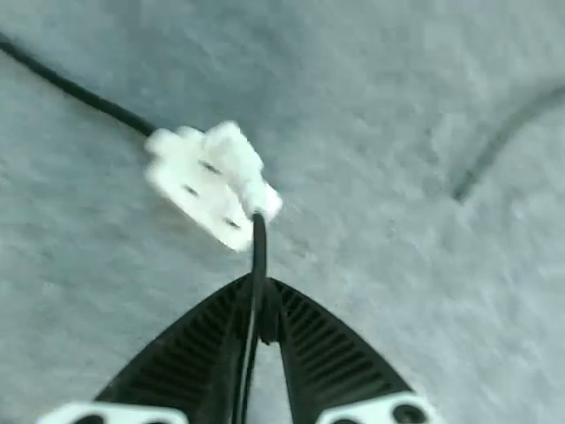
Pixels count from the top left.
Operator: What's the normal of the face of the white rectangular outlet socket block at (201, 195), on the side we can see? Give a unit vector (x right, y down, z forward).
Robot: (0.03, 0.07, -1.00)
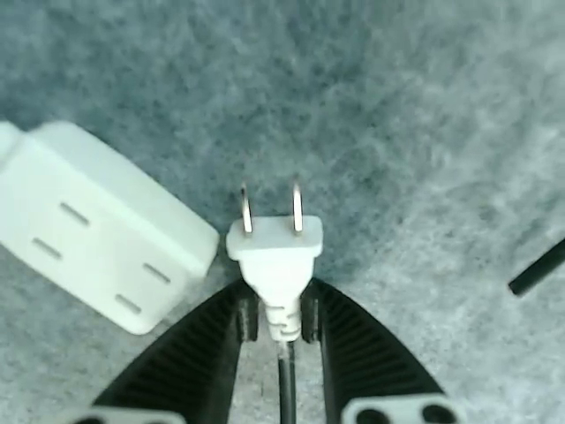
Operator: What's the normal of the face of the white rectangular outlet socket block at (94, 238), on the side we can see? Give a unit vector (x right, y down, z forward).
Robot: (-0.03, 0.44, -0.90)
